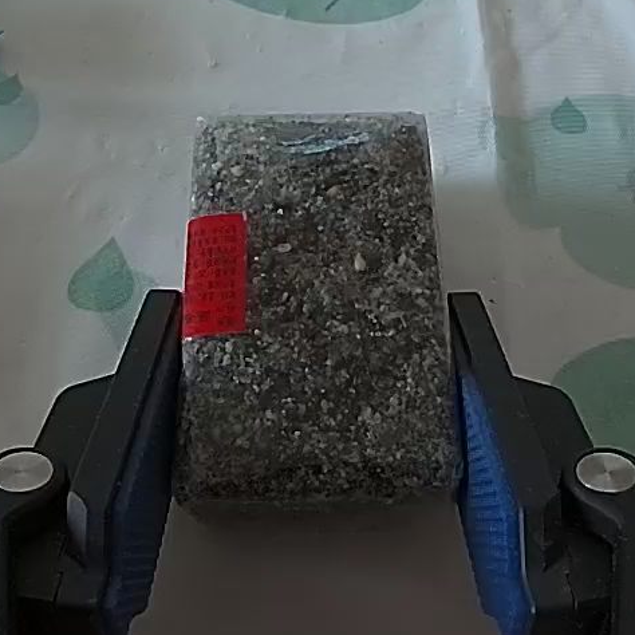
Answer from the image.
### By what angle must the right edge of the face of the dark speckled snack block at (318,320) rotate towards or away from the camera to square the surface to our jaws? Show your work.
Normal (right, down, forward): [-0.04, -0.33, -0.94]
Line between the fingertips: [1.00, 0.00, 0.02]
Result: turn it away from the camera by 3 degrees

